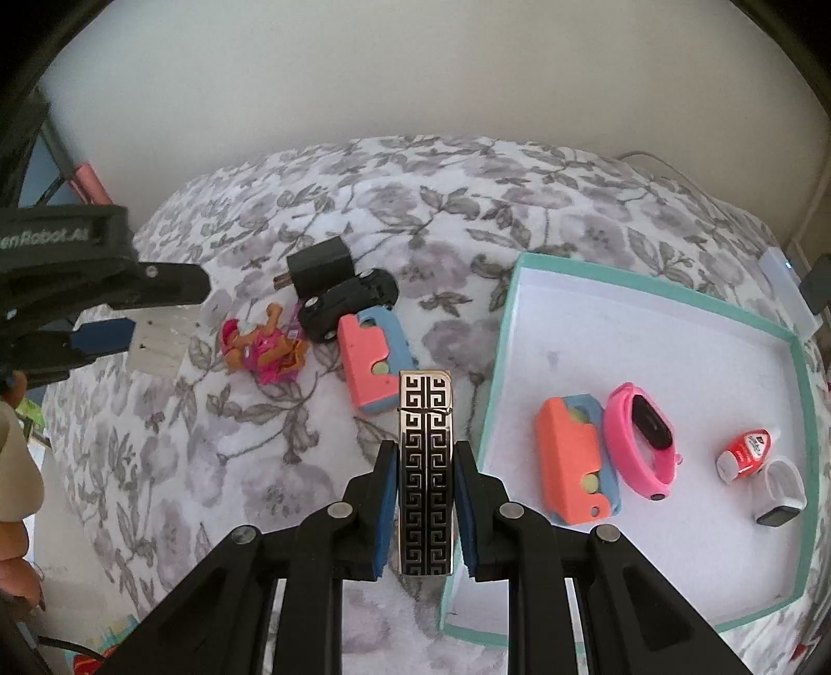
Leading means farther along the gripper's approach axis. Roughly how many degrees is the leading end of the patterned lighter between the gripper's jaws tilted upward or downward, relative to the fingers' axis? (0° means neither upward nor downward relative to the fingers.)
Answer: upward by 60 deg
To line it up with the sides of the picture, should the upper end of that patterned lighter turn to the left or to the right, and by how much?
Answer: turn it to the right by 1 deg
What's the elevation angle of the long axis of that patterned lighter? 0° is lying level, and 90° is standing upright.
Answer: 12 deg
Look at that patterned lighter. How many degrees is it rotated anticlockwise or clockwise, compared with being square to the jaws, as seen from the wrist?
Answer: anticlockwise by 1 deg
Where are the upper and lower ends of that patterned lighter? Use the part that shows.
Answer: (425, 370) and (427, 575)
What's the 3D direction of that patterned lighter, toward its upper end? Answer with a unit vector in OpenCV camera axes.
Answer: x=0.00, y=-0.94, z=0.35
